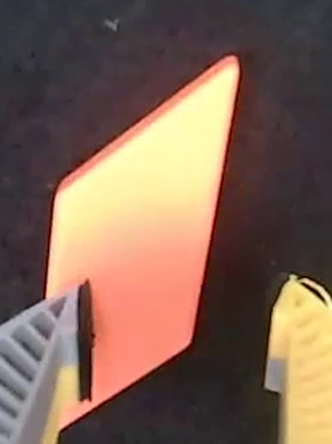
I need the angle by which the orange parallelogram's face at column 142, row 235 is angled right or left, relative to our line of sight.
5° right
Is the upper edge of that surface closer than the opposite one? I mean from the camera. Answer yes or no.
Yes
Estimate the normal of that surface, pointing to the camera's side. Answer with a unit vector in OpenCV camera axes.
[0.11, 0.39, -0.91]
